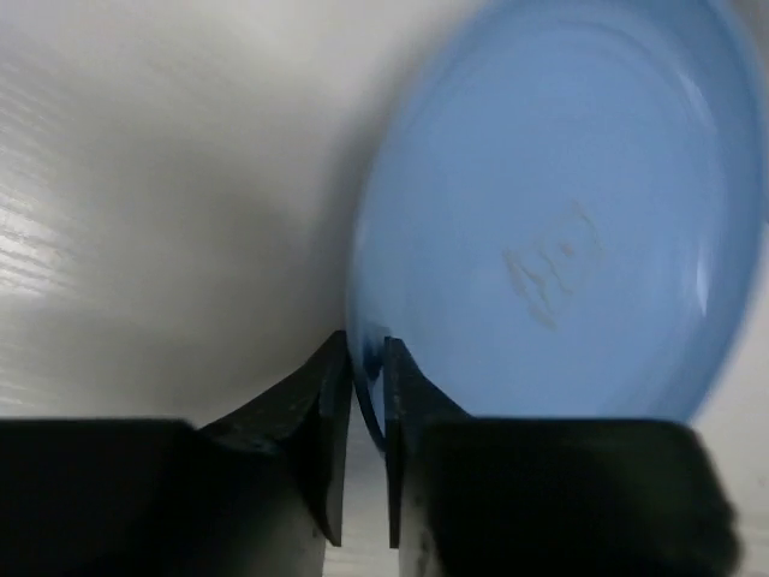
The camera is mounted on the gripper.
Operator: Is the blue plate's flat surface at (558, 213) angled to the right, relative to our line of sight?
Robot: yes
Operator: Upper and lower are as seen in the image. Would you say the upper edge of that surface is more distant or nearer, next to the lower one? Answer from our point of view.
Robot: nearer
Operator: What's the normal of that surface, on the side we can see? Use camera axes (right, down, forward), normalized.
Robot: (0.43, 0.22, -0.88)
